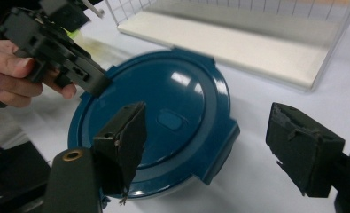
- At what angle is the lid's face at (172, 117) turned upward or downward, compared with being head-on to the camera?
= Up by 34°.
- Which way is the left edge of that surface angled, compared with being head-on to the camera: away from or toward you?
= Away.
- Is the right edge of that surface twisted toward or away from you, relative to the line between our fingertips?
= Toward.
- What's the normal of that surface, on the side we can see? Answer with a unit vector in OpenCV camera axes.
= [-0.30, -0.57, -0.76]
